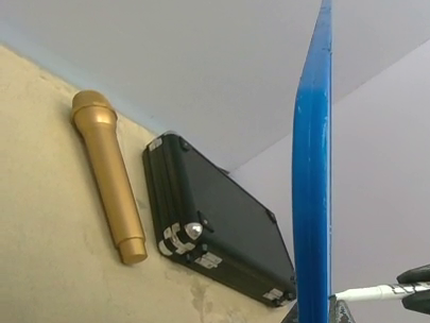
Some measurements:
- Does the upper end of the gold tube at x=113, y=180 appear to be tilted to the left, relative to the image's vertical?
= Yes
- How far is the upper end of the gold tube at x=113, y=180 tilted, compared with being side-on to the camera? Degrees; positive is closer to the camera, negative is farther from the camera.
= -34
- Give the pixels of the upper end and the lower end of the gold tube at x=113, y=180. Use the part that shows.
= x=88, y=90 and x=135, y=263
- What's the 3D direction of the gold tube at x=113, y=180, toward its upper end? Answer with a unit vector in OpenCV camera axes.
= (-0.27, -0.80, 0.54)
